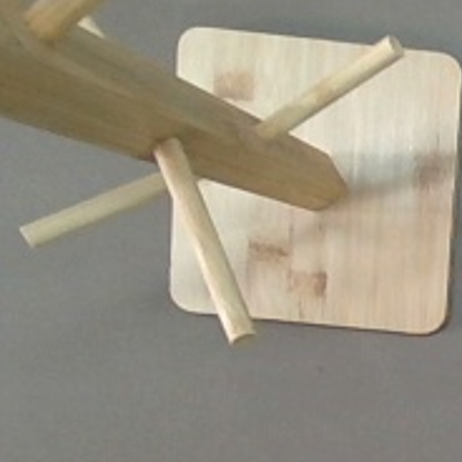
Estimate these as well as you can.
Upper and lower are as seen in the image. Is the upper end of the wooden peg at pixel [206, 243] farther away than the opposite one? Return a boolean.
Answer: true
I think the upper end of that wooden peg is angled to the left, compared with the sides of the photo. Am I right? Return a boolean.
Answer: true
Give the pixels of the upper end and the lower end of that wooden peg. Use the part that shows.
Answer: [165, 140] and [244, 339]
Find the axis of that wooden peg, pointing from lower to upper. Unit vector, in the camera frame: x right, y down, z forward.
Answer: [-0.29, -0.83, 0.47]
